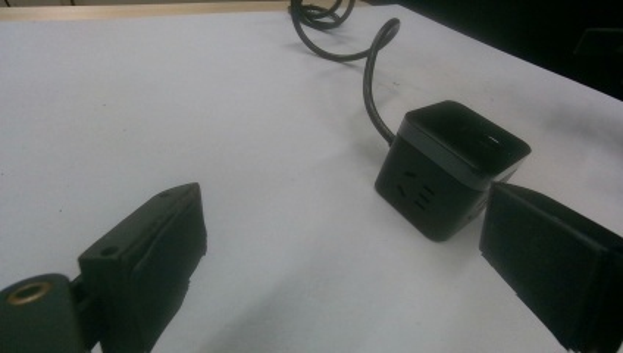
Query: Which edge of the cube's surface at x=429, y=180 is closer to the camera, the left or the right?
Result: Right
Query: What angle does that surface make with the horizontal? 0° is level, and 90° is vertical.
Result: 90 deg
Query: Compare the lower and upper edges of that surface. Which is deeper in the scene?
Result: Lower
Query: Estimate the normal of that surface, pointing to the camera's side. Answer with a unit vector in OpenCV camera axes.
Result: [-0.76, 0.30, -0.57]
